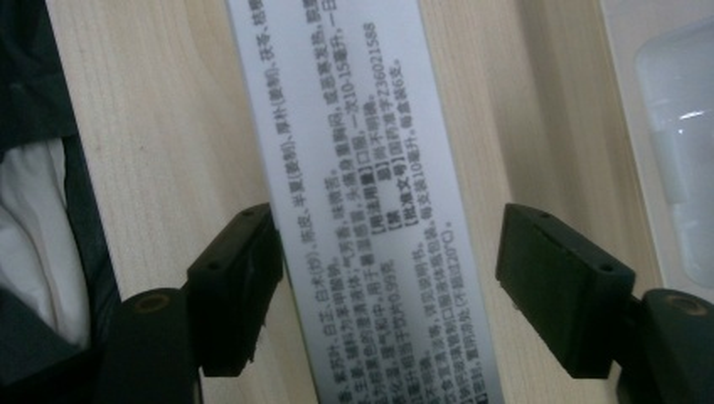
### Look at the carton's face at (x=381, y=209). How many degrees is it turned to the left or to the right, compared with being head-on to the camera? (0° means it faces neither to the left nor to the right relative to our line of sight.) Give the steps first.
Normal (right, down, forward): (0.07, 0.05, -1.00)
Result: Right by 8 degrees.

